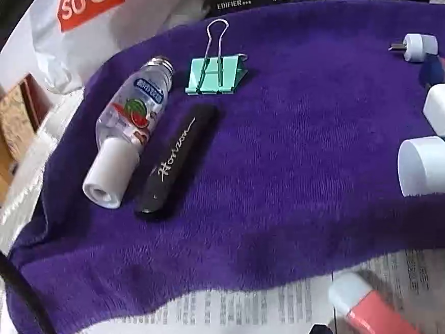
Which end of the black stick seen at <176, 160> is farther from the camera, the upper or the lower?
the upper end

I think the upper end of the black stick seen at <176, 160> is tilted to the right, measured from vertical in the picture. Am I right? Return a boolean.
true

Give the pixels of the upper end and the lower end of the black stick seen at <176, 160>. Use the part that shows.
<211, 103> and <147, 220>

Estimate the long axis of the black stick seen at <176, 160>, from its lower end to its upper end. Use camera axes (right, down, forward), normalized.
[0.37, -0.76, 0.53]

